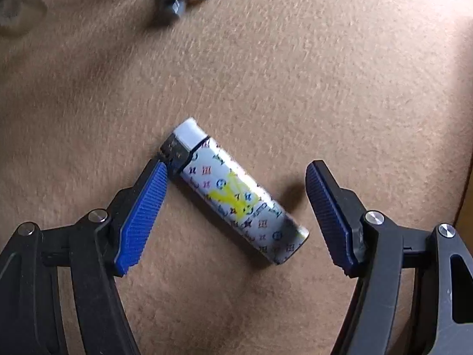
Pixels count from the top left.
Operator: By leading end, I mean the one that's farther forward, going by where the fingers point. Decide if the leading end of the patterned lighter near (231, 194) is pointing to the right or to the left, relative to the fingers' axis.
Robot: Left.
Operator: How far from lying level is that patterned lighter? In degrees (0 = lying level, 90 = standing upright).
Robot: 1 deg.
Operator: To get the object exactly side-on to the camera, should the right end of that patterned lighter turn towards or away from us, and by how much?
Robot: Turn it 3 deg towards us.
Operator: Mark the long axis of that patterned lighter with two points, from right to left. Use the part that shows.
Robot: (295, 252) and (171, 132)
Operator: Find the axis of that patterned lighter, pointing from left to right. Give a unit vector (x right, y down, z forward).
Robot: [0.71, 0.71, 0.01]
